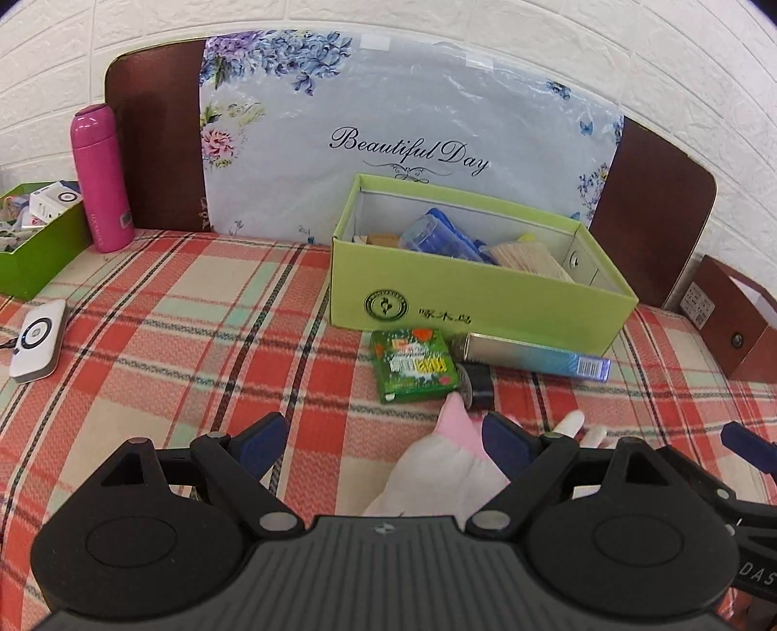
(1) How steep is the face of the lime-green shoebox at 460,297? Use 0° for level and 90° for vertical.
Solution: 89 degrees
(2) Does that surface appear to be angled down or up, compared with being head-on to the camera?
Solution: down
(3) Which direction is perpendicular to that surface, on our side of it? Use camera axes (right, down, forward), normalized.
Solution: [-0.06, 0.66, -0.75]
